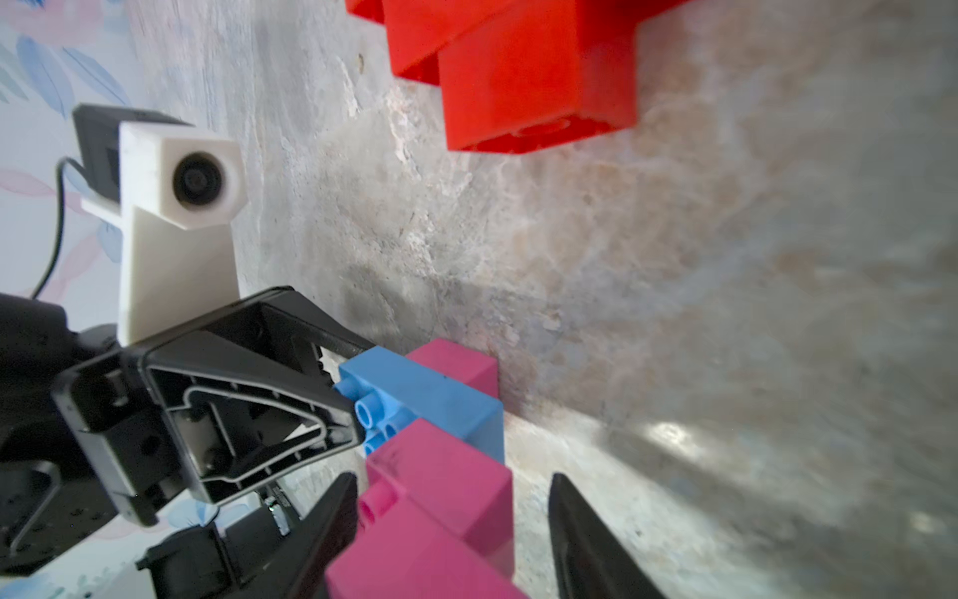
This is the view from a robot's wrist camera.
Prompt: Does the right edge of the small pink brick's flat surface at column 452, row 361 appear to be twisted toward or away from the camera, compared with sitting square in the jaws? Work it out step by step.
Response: Normal (right, down, forward): (-0.12, -0.89, -0.44)
Line between the fingertips: (1.00, 0.01, 0.06)
Result: Toward

